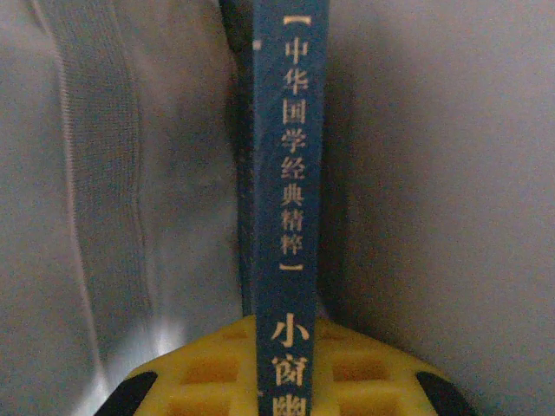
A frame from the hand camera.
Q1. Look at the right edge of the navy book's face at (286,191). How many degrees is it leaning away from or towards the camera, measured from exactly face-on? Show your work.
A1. Normal (right, down, forward): [-0.01, 0.16, -0.99]
Result: away by 1°

